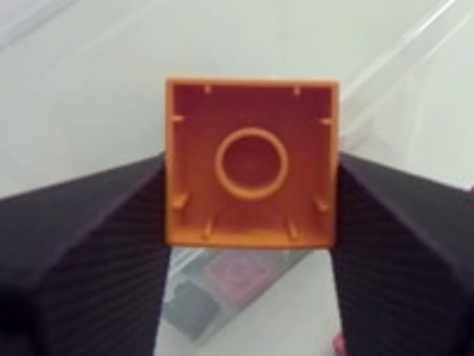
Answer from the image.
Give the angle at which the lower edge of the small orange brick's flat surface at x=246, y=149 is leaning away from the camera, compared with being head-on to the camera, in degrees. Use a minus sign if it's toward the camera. 6
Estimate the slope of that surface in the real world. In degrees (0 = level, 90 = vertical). 41°.
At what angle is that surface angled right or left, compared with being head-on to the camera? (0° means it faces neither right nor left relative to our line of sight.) 0°.
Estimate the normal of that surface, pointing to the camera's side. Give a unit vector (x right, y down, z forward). x=-0.02, y=0.15, z=-0.99
